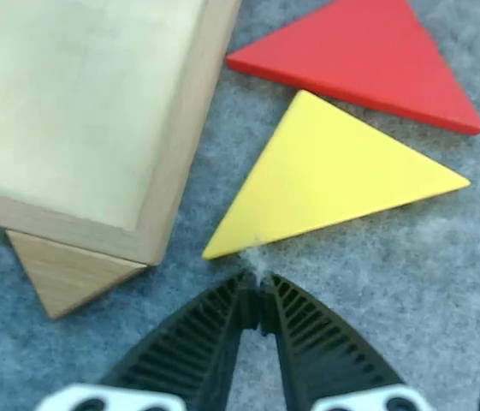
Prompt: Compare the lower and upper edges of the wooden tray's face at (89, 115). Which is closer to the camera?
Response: lower

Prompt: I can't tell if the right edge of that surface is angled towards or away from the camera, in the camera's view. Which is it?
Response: towards

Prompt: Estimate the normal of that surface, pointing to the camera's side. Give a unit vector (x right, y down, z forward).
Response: [-0.08, -0.14, -0.99]

